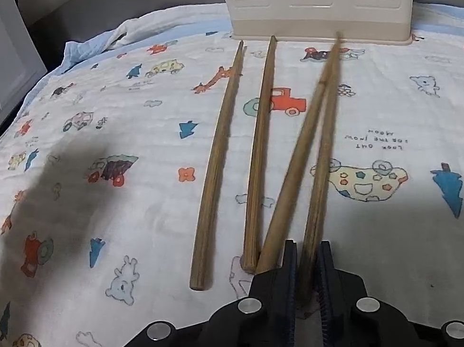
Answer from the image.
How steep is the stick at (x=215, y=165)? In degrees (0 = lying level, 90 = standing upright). 0 deg
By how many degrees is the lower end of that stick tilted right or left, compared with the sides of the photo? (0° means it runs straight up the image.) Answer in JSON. {"direction": "left", "degrees": 11}
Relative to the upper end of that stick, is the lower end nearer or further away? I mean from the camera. nearer
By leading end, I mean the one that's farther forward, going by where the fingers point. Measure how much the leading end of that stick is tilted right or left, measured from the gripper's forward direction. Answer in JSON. {"direction": "left", "degrees": 4}
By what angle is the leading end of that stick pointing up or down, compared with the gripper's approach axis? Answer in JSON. {"direction": "up", "degrees": 36}
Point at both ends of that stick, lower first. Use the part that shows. (x=198, y=290) and (x=245, y=41)
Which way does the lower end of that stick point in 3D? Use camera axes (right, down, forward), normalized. [-0.10, 0.76, -0.64]
